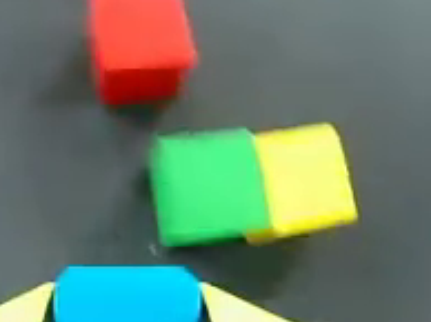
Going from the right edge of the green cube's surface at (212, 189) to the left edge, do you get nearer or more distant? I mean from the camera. nearer
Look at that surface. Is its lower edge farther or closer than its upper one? closer
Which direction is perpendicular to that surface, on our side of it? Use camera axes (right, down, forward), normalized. (0.25, -0.22, -0.94)
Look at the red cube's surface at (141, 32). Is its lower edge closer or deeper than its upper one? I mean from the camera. closer
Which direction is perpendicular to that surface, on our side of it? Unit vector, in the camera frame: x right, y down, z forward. (0.25, -0.21, -0.94)
